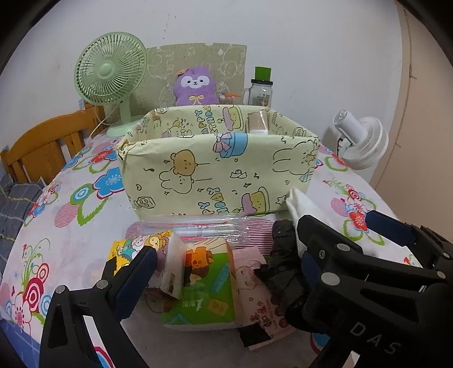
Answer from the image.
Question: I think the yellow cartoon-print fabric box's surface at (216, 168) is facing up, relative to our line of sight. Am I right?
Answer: Nope.

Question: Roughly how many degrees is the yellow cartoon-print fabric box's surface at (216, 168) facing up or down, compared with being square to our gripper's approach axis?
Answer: 26 deg down.

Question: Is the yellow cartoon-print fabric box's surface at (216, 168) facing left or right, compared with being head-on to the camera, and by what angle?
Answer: 10 deg right.

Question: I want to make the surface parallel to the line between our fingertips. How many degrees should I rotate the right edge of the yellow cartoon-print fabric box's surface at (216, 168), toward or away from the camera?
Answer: Turn it 12 deg toward the camera.

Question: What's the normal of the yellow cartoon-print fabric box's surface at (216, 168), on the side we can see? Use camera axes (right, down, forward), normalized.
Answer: x=0.20, y=0.59, z=-0.78

